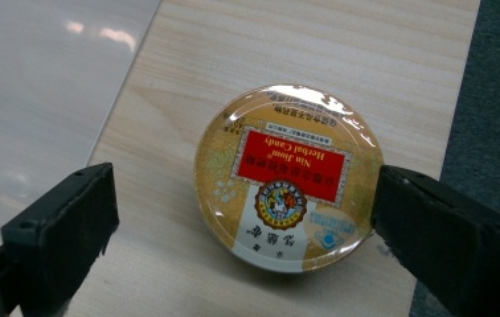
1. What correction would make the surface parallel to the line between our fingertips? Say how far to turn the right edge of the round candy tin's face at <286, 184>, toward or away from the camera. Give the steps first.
Normal (right, down, forward): (0.04, -0.17, -0.98)
Line between the fingertips: (0.99, 0.01, 0.11)
Result: Turn it away from the camera by 4 degrees.
